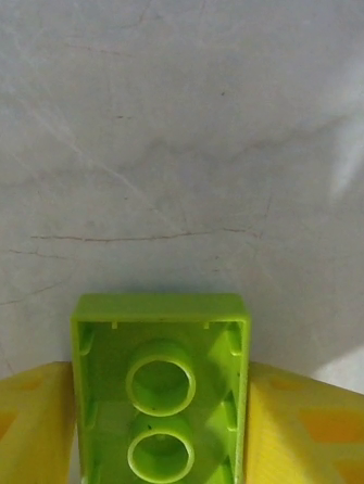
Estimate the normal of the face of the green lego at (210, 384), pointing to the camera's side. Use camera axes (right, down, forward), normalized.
x=0.05, y=0.26, z=-0.96
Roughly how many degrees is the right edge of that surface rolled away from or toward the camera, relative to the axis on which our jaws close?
Toward by 1 degree
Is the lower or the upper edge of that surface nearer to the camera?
Upper
